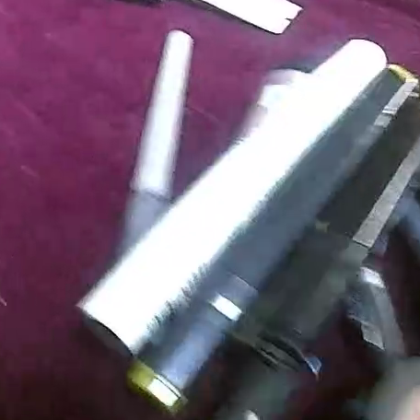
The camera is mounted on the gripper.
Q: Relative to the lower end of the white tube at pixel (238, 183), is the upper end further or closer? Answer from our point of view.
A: further
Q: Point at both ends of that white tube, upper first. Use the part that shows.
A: (377, 45) and (104, 331)
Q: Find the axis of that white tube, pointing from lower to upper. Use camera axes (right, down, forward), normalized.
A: [0.57, -0.63, 0.52]
